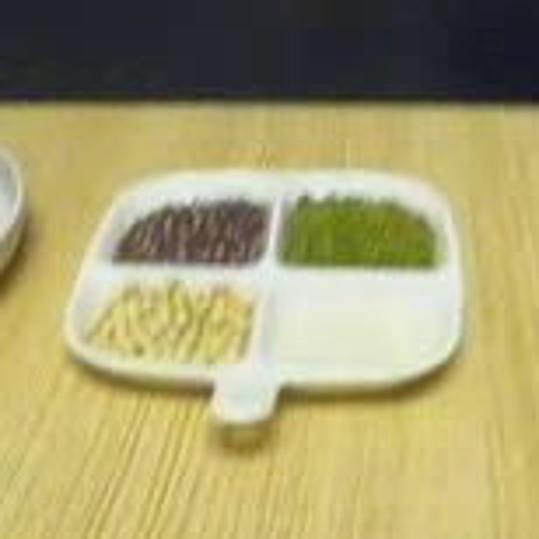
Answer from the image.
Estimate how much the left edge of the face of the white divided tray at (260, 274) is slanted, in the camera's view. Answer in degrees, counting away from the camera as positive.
5
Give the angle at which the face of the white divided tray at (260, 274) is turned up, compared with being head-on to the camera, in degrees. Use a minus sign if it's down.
56
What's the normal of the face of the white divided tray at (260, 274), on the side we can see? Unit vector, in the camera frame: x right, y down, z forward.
[-0.05, -0.83, -0.55]
